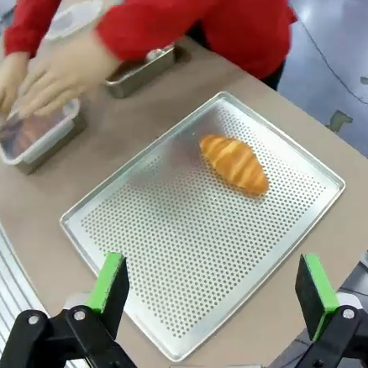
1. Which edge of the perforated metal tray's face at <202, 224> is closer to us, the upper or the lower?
Lower.
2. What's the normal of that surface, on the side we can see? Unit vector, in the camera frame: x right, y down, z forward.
x=-0.11, y=-0.44, z=-0.89
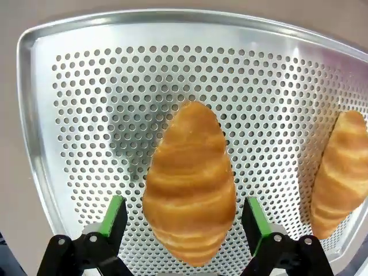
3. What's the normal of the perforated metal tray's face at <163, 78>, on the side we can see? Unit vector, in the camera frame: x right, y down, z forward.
x=0.09, y=0.30, z=-0.95
